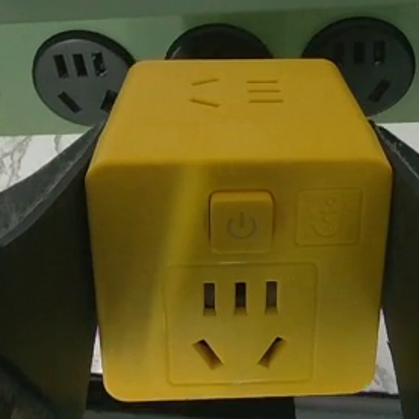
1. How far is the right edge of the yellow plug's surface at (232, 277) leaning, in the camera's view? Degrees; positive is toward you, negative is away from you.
-2
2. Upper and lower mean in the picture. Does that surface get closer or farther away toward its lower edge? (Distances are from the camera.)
Farther away
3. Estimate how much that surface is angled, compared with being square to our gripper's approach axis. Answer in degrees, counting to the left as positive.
-4
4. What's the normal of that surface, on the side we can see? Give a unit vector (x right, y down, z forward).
[-0.01, 0.46, -0.89]
